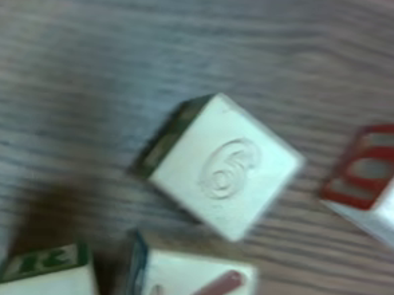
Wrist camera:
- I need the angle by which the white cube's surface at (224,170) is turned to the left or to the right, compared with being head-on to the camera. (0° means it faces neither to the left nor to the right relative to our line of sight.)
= Right by 17 degrees
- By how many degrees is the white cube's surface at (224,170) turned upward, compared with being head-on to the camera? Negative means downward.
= -4
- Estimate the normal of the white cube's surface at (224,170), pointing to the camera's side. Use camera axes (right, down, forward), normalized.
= [0.23, 0.01, -0.97]
